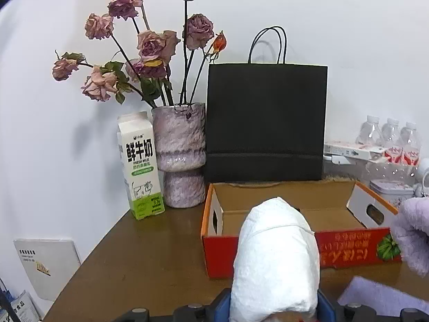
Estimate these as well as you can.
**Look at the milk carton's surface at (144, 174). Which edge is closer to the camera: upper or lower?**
upper

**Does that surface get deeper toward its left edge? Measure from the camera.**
no

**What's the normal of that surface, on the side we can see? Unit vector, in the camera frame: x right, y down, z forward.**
x=0.46, y=0.15, z=-0.87

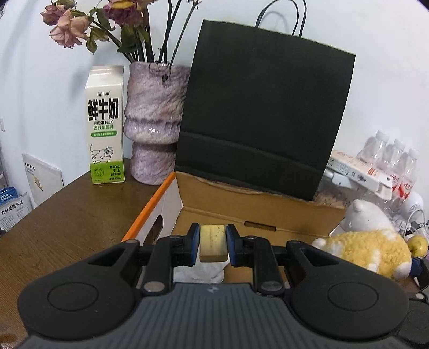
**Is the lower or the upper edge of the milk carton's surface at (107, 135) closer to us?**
upper

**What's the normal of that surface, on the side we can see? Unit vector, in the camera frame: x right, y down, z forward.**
x=0.40, y=0.46, z=-0.79

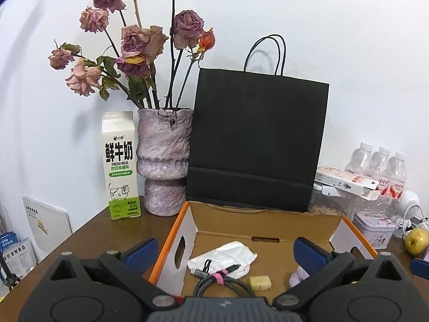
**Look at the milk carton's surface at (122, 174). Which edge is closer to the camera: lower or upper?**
upper

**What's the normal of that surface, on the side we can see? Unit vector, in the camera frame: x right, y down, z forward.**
x=0.45, y=0.24, z=-0.86

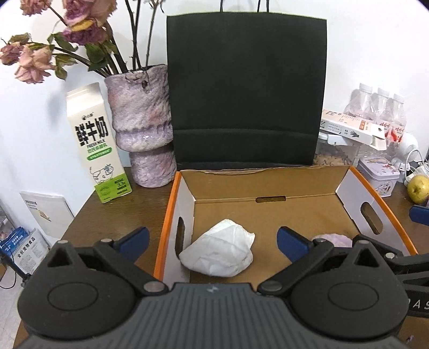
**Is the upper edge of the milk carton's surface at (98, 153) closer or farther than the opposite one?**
closer

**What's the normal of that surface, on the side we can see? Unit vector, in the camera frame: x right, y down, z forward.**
x=0.54, y=0.44, z=-0.72

